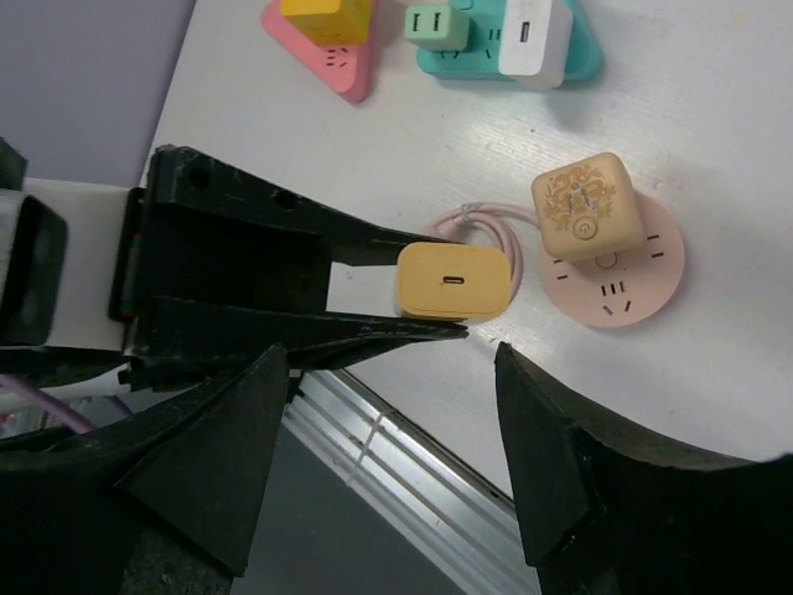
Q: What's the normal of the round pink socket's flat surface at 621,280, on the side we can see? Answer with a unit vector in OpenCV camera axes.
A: x=-0.52, y=0.02, z=-0.85
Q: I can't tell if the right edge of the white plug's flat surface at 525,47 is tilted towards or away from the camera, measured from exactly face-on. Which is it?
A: towards
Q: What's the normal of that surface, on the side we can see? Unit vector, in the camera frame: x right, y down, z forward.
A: x=-0.54, y=0.19, z=-0.82
